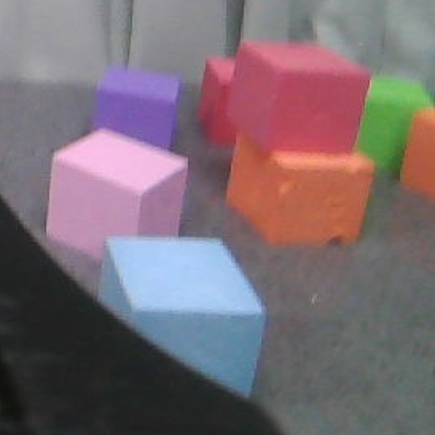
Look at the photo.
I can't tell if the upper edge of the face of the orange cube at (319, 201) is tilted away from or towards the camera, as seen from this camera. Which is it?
towards
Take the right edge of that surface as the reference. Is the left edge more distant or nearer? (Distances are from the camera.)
nearer
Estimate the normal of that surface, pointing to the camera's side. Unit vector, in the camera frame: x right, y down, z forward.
x=0.41, y=0.52, z=-0.74
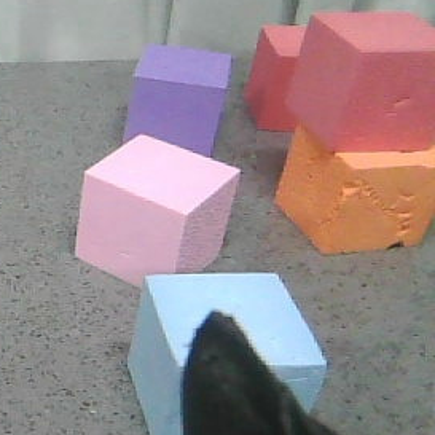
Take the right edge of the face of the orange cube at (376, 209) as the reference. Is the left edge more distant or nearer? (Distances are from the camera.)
nearer
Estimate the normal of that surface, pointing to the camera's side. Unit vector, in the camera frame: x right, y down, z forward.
x=0.40, y=0.57, z=-0.71
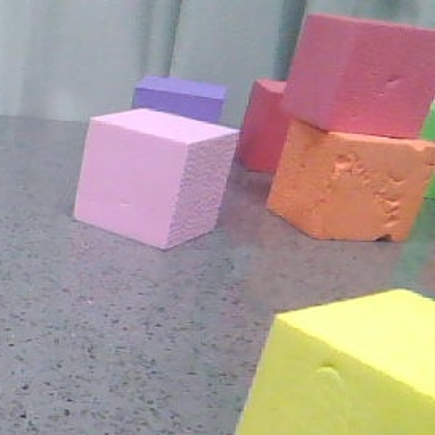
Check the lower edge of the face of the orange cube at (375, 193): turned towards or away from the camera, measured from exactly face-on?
away
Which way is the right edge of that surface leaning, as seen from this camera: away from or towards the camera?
away
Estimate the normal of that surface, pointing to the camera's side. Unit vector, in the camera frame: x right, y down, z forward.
x=0.41, y=0.36, z=-0.84
